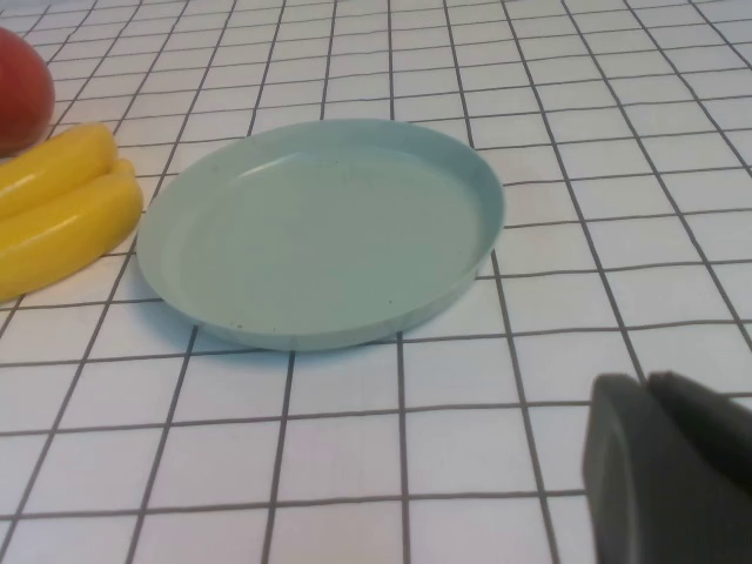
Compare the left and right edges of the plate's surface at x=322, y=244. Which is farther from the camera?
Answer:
the left edge
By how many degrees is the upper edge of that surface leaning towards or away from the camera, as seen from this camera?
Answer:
53° away from the camera
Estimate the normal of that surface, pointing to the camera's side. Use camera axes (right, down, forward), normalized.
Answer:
x=-0.10, y=-0.76, z=-0.64
